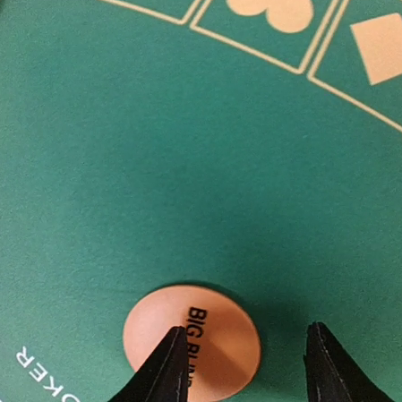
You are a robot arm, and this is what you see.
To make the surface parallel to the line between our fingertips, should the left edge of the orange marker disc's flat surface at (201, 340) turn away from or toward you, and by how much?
0 degrees
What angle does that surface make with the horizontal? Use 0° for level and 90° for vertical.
3 degrees
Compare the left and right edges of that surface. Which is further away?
the left edge
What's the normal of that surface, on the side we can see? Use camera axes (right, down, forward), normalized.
x=-0.15, y=0.00, z=-0.99
